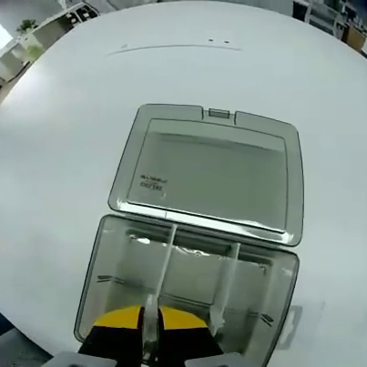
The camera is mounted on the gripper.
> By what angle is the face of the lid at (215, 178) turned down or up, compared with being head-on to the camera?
27 deg up
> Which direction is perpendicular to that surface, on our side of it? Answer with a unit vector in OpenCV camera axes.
x=-0.11, y=-0.43, z=-0.89
